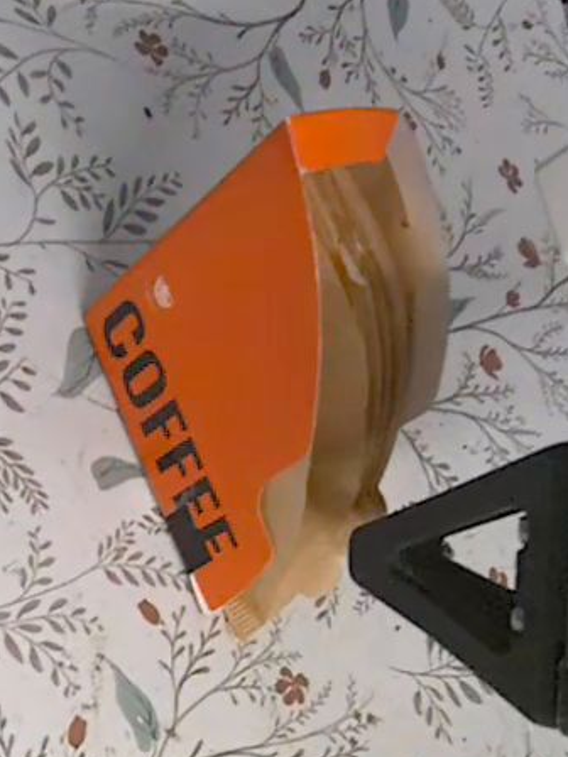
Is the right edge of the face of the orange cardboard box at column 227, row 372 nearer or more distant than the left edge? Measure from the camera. nearer
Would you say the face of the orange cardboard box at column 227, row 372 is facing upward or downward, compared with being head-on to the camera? down
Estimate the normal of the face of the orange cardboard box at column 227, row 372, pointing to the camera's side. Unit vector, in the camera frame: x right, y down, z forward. [-0.66, 0.21, -0.72]
